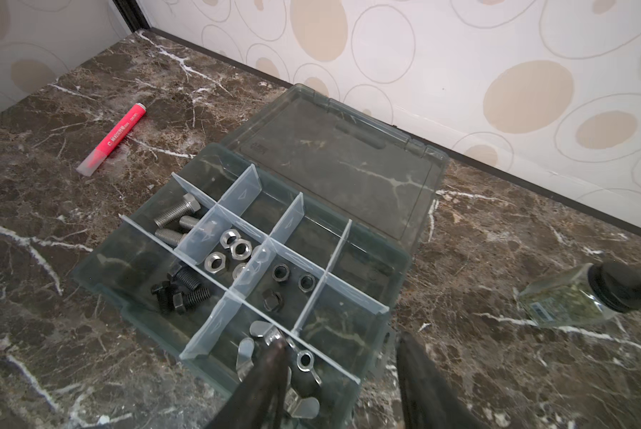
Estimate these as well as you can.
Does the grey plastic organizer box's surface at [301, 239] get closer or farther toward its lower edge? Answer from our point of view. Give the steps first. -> Normal (right, down, forward): x=0.00, y=-0.48, z=-0.88
Result: Closer
